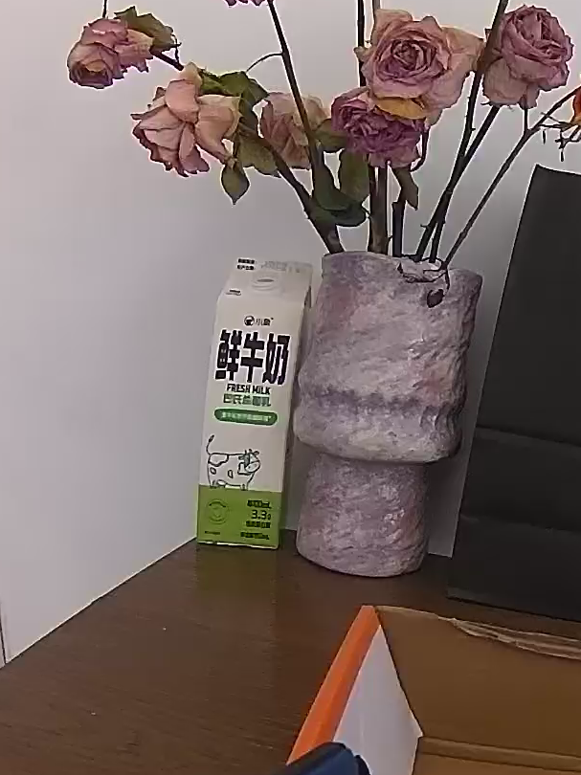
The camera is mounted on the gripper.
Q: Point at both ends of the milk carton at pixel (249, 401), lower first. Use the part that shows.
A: (236, 545) and (273, 259)
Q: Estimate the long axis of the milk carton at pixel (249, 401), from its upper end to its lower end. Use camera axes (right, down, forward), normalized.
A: [-0.12, 0.99, 0.07]
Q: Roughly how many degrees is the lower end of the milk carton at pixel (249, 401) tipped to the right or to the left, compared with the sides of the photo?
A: 7° left
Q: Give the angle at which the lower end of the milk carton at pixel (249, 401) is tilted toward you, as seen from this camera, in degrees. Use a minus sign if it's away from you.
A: -6
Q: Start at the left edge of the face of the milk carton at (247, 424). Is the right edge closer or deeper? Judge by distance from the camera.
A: Closer
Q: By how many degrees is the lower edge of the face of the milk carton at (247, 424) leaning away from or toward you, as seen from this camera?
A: 7° away
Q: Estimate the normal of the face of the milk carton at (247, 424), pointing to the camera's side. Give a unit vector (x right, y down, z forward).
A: [-0.13, 0.06, -0.99]
